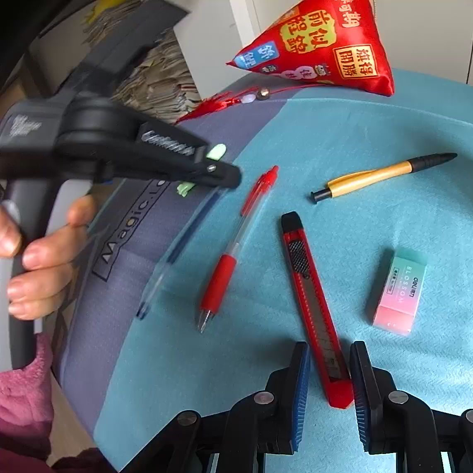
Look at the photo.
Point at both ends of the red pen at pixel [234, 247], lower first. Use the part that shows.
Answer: [200, 332] and [275, 165]
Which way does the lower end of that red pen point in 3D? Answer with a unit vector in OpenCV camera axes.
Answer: [-0.36, 0.77, -0.52]
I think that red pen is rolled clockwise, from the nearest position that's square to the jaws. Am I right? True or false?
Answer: True.
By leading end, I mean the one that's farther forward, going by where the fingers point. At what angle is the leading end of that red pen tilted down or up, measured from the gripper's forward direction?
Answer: Up by 47°.
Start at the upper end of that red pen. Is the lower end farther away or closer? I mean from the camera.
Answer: Closer.
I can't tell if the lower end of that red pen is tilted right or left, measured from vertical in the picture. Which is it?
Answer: Left.
